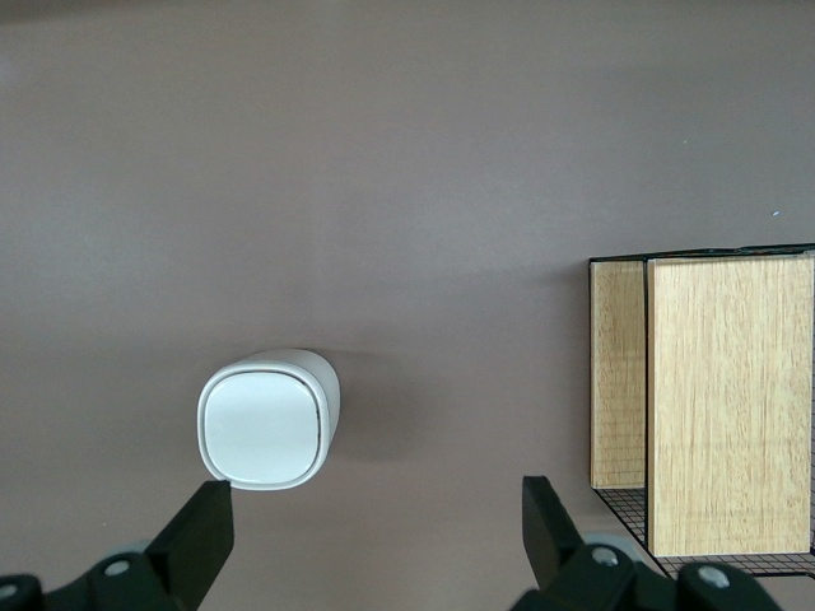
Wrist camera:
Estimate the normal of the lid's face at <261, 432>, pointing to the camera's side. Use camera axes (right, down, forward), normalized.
x=0.00, y=0.06, z=-1.00
